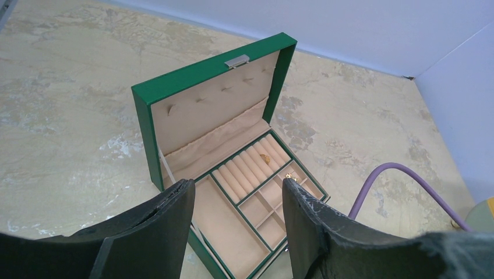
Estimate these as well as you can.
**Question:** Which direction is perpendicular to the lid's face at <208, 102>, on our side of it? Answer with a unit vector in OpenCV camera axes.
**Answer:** x=0.70, y=0.61, z=-0.36

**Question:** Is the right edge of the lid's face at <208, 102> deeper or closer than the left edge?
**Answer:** deeper

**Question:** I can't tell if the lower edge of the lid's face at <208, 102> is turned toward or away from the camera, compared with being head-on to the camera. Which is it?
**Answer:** away from the camera

